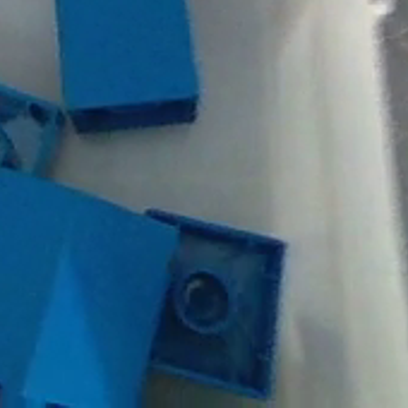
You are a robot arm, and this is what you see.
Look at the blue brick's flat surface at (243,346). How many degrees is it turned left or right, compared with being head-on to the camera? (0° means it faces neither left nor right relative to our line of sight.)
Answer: 6° right
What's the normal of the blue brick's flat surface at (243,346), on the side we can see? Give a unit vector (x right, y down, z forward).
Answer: x=0.07, y=-0.12, z=-0.99
